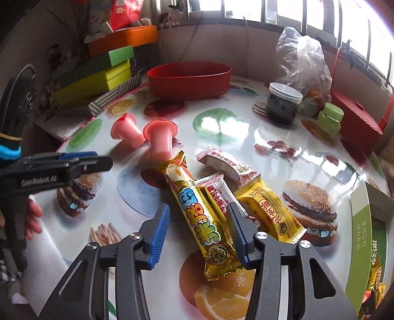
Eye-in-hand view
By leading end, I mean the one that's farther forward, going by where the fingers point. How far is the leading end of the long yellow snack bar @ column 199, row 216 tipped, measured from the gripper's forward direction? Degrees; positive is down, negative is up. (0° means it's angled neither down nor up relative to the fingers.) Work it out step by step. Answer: Ends: upper column 169, row 156; lower column 231, row 273
Axis, lower to upper (right, down, forward): [-0.43, -0.66, 0.62]
Fingers: [0.00, -0.21, 0.98]
Result: -35
